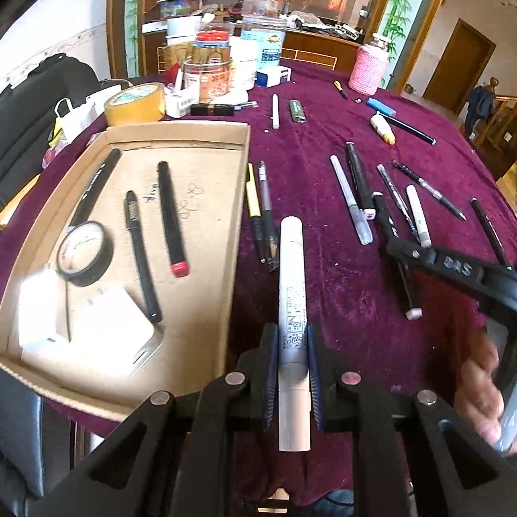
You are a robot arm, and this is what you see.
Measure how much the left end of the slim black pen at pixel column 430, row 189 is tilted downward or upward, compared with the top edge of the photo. 40° upward
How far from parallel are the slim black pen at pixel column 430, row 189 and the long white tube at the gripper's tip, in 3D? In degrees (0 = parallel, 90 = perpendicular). 47°
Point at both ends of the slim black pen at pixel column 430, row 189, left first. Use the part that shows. column 393, row 161 and column 465, row 220
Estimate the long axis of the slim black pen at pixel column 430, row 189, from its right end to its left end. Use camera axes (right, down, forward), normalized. (-0.68, -0.64, 0.35)
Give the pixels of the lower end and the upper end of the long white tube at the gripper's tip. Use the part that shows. column 295, row 451 and column 292, row 216
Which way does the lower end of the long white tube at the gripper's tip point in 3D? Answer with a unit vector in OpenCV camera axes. (-0.06, 0.86, -0.51)
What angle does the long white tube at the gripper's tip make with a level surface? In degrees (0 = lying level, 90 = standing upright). 2°
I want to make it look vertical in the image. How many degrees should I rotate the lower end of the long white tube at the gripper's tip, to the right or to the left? turn it 1° to the left
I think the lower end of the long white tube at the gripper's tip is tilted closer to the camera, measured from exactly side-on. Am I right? yes
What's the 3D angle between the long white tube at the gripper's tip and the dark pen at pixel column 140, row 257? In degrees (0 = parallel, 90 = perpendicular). 29°
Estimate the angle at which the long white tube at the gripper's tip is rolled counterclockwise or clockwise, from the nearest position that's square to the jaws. 1° counterclockwise
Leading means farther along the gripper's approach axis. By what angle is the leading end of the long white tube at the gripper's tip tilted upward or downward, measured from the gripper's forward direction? 46° upward
